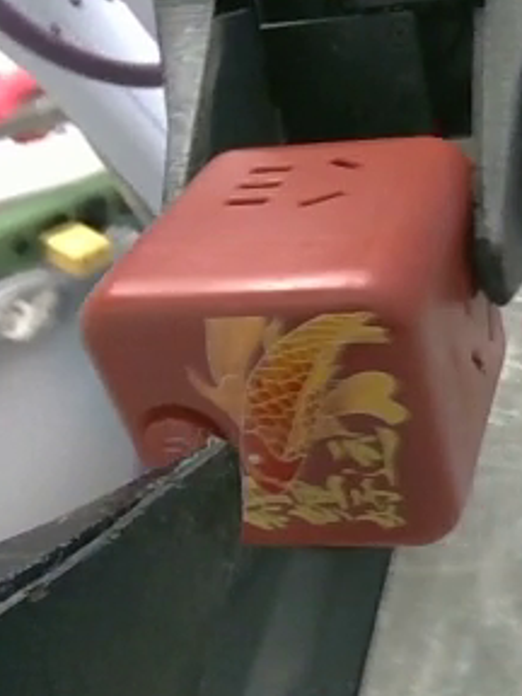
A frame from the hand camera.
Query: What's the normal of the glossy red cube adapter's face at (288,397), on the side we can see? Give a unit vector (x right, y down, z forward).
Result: x=-0.32, y=0.56, z=-0.77
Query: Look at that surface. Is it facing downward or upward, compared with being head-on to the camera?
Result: Down.
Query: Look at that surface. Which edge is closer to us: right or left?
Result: Right.
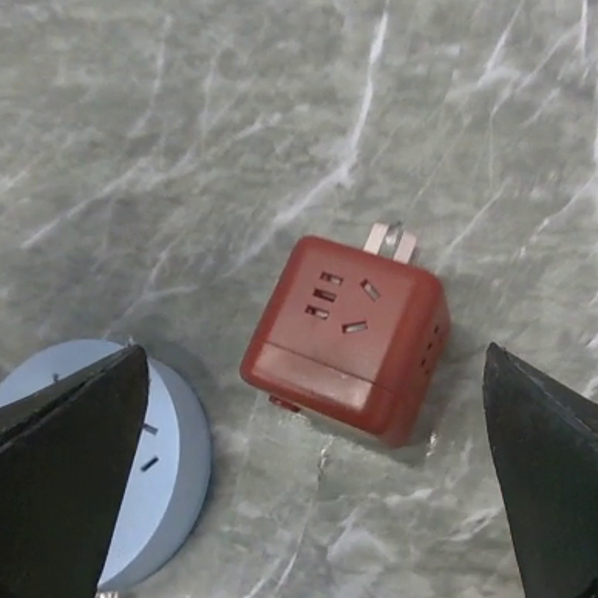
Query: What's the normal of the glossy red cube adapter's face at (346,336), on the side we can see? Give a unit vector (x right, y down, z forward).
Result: x=-0.26, y=-0.29, z=-0.92
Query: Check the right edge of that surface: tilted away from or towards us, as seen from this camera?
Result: Towards.
